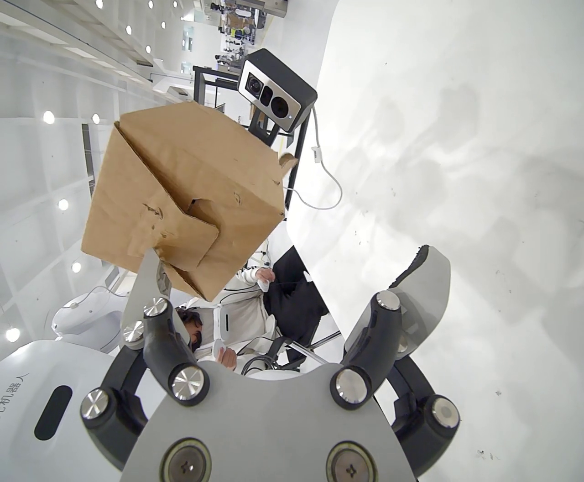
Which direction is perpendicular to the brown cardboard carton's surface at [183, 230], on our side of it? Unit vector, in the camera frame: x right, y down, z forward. x=0.03, y=0.63, z=-0.78
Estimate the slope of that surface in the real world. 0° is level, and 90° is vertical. 81 degrees
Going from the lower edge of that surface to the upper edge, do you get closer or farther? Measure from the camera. closer
